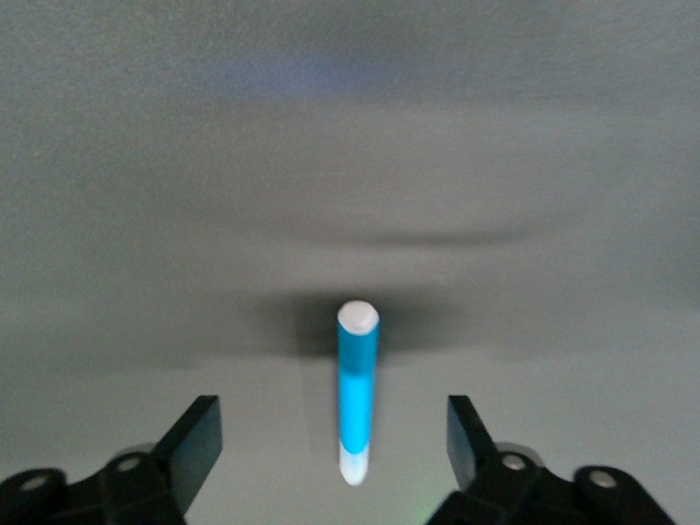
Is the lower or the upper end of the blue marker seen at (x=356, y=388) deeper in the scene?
lower
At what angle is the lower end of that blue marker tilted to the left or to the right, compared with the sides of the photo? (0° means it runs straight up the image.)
left by 2°
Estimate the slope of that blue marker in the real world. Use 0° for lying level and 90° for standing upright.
1°
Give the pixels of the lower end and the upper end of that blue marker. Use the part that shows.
(x=353, y=485) and (x=360, y=301)
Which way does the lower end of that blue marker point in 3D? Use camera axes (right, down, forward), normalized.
(-0.01, 0.78, 0.63)
